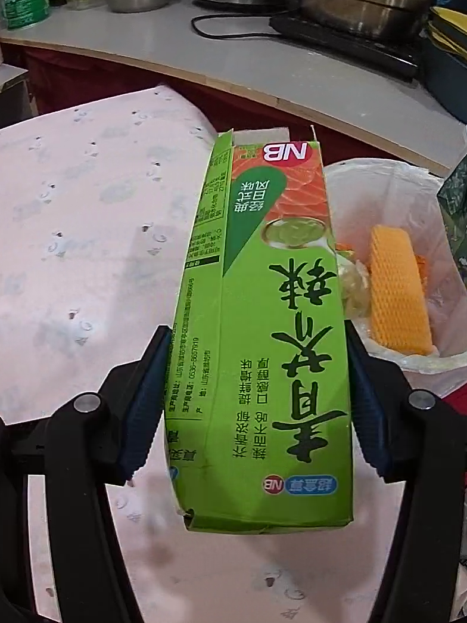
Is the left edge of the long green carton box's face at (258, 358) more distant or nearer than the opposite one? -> more distant
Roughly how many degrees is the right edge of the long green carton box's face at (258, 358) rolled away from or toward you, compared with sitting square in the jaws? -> toward by 11°
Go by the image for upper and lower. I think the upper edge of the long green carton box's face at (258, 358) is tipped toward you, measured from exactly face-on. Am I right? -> no
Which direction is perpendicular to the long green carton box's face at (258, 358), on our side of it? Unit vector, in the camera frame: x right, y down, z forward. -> x=-0.22, y=-0.46, z=-0.86
